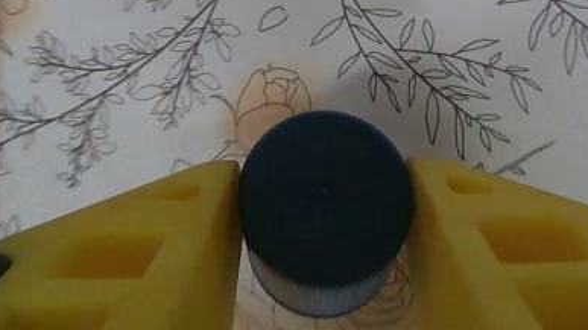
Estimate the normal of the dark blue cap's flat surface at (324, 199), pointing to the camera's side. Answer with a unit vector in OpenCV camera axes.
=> x=-0.04, y=-0.08, z=-1.00
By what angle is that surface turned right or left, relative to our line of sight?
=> 0°
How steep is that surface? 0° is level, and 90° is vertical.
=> 18°
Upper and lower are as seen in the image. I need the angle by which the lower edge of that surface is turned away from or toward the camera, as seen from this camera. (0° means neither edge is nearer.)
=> 1° toward
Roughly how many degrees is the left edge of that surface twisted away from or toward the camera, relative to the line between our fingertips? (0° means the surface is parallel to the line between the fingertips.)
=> 0°
